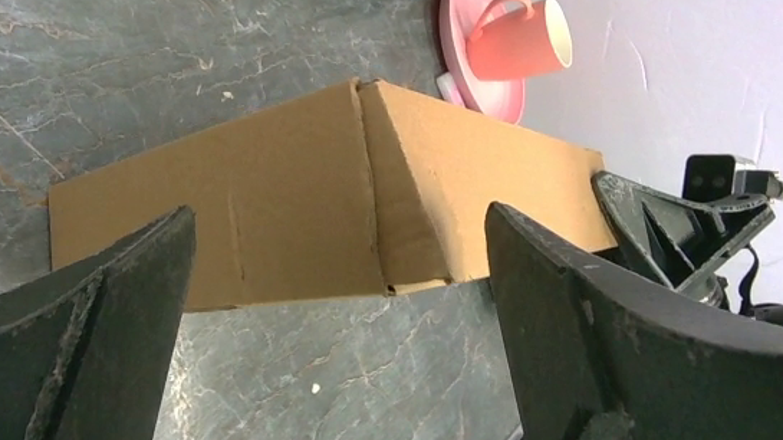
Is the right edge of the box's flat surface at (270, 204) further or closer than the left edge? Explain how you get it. Normal (right, down, forward): x=-0.51, y=0.03, z=-0.86
Result: Closer
